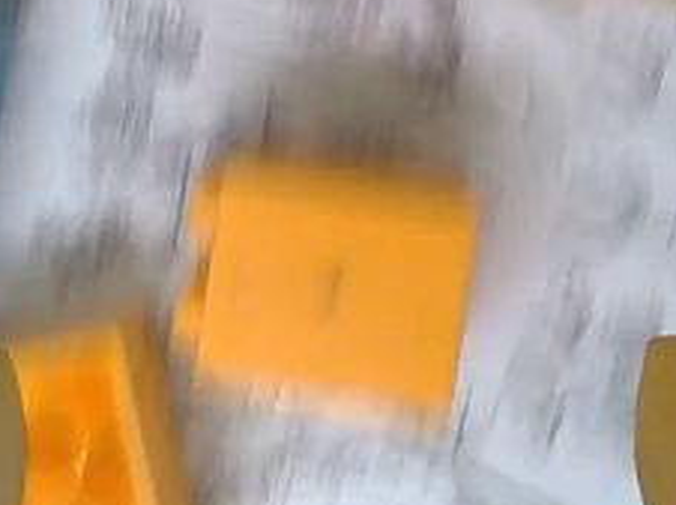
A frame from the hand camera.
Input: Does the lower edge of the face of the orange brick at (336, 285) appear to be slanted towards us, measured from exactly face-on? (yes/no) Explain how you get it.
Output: Normal (right, down, forward): (-0.05, 0.22, -0.98)
Result: no
